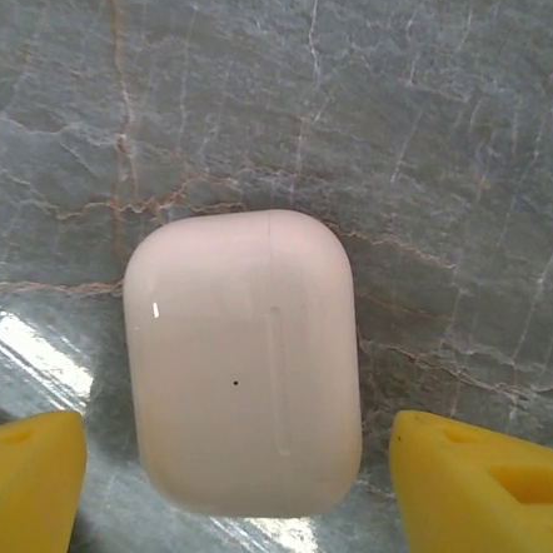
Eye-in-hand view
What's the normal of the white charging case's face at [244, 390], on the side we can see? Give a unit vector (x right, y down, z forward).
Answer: [0.02, 0.14, -0.99]
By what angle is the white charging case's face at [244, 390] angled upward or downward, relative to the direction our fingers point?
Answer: up by 21 degrees
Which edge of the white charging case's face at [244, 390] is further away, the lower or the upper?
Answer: lower
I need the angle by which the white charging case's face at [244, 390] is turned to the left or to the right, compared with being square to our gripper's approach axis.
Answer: left by 4 degrees
